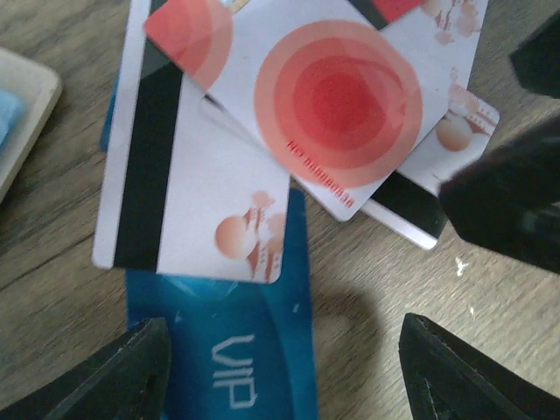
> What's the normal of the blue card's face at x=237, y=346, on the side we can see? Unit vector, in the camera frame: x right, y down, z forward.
[0.10, -0.08, -0.99]
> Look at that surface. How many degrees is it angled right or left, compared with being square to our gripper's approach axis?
8° right
